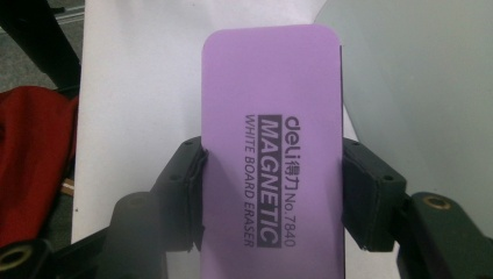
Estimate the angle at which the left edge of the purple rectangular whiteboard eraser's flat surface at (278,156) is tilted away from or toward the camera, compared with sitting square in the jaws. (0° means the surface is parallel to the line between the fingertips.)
9° away
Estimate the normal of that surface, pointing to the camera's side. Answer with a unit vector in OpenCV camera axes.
x=-0.15, y=-0.05, z=-0.99
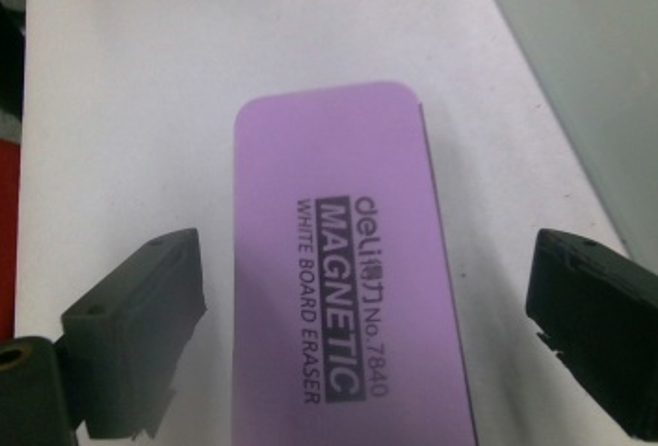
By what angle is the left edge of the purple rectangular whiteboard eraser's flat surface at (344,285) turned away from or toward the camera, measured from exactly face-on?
4° away
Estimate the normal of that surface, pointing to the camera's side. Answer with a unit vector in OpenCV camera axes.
x=-0.11, y=-0.34, z=-0.94
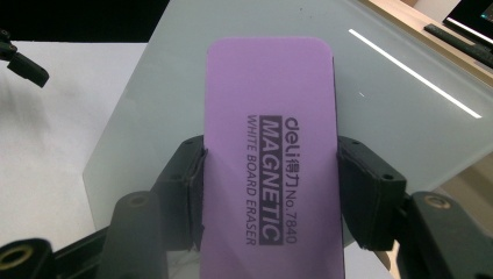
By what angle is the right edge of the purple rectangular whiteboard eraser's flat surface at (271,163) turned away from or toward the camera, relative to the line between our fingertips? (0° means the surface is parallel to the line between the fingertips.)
4° toward
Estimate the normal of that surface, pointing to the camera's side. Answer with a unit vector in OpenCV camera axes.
x=-0.06, y=-0.12, z=-0.99
